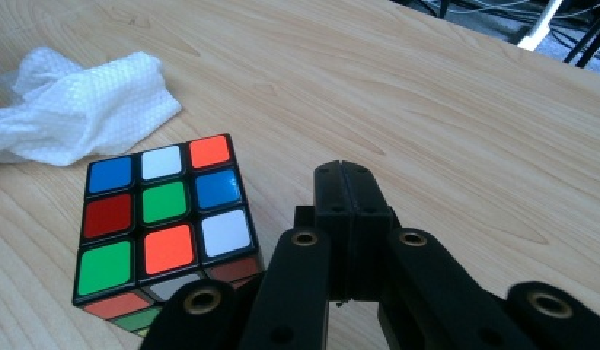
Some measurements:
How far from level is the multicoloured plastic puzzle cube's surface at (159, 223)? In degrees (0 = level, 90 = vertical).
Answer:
1°
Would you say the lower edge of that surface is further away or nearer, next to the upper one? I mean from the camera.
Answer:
nearer
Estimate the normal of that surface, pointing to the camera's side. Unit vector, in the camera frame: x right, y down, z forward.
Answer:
x=0.00, y=-0.60, z=-0.80
